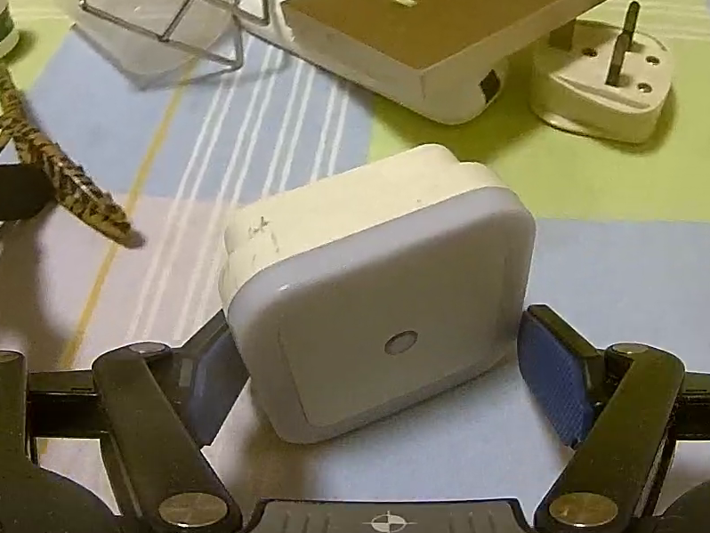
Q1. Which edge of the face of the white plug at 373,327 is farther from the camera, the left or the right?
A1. right

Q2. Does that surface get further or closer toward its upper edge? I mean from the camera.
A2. closer

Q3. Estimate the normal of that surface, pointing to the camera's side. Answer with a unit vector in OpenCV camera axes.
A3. (0.35, 0.65, -0.67)

